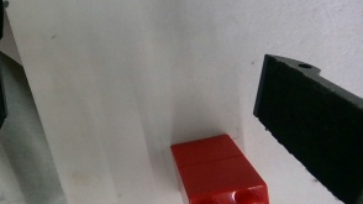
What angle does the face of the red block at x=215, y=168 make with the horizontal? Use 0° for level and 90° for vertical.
89°

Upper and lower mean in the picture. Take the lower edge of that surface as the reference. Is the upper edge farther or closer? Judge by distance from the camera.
Farther

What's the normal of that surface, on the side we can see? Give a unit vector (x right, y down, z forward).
(-0.14, -0.89, -0.43)

